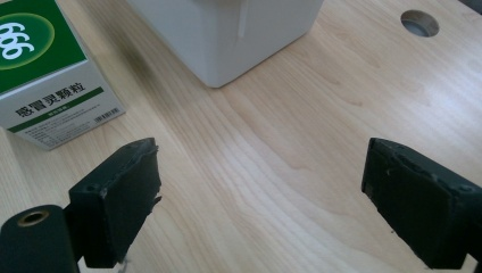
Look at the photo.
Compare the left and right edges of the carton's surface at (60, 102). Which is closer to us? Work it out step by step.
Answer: Normal (right, down, forward): [0.57, 0.76, -0.32]
Result: left
